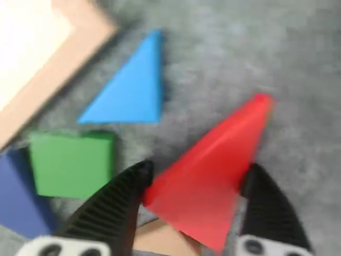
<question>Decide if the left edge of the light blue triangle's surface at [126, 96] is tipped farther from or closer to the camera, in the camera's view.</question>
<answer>farther from the camera</answer>
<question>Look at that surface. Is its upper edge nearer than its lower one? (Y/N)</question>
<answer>Y</answer>
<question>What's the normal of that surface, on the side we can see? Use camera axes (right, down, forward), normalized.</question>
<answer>[-0.10, 0.47, -0.88]</answer>
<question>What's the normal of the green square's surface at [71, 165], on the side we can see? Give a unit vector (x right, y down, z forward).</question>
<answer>[-0.05, 0.44, -0.89]</answer>
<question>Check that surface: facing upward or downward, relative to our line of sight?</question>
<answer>downward</answer>
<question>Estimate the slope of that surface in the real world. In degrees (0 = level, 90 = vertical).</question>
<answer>2°</answer>
